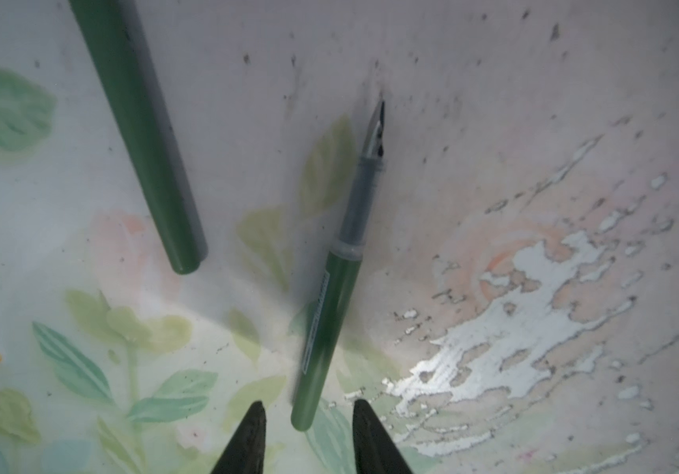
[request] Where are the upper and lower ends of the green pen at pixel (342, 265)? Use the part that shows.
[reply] (387, 100) and (297, 429)
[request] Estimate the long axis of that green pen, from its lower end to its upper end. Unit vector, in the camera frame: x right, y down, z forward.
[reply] x=0.26, y=-0.95, z=-0.17
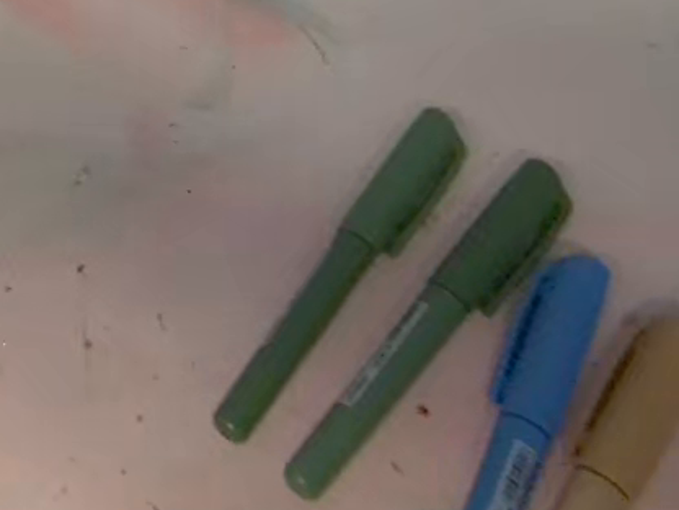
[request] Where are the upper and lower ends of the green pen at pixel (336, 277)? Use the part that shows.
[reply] (454, 118) and (221, 433)
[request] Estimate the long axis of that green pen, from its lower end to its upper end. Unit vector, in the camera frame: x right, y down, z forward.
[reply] x=0.55, y=-0.74, z=0.39
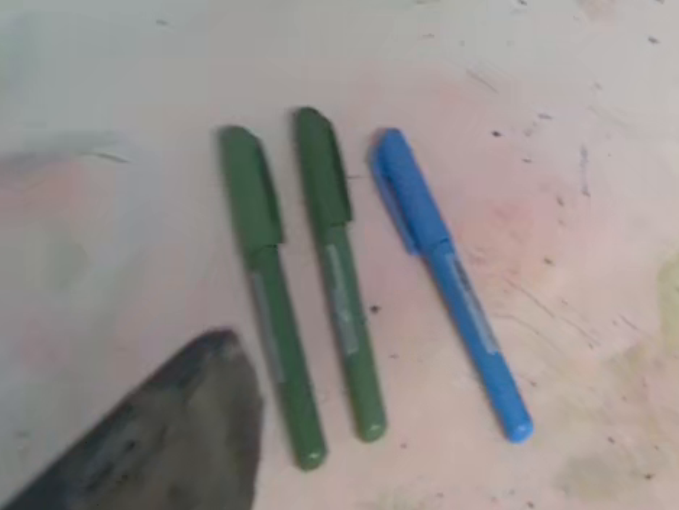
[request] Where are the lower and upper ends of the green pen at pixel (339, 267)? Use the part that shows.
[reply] (372, 441) and (308, 107)
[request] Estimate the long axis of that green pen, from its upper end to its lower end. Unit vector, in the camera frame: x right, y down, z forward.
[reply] x=0.24, y=0.85, z=-0.48
